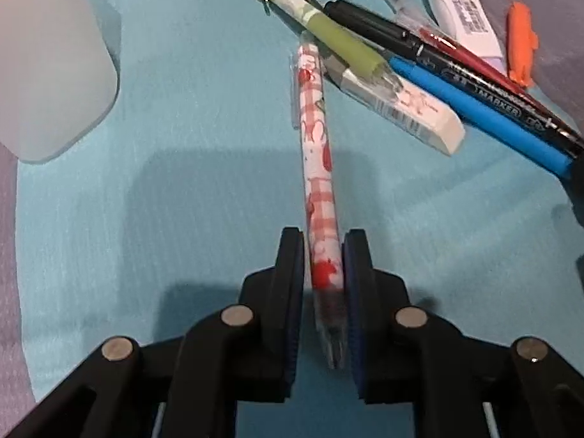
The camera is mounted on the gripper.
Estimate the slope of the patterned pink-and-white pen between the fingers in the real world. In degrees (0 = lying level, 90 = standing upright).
1 deg
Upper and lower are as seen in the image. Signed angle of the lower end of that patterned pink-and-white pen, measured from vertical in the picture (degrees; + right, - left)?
5
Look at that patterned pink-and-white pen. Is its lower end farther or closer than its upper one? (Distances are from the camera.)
closer
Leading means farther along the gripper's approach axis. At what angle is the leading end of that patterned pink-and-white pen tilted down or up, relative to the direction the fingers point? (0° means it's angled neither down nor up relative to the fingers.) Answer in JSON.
{"direction": "up", "degrees": 42}
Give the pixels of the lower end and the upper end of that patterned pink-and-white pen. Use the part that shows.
(335, 368) and (306, 32)
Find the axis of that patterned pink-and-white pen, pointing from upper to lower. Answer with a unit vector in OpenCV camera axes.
(0.05, 0.93, -0.37)
